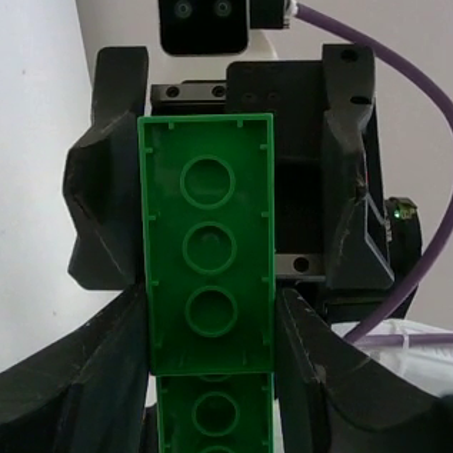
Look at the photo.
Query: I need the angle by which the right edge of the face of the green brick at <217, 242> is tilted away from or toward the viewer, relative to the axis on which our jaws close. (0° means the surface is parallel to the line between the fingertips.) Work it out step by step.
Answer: Normal (right, down, forward): [0.02, 0.06, -1.00]
Line between the fingertips: [1.00, -0.01, -0.03]
Result: 3° away from the viewer
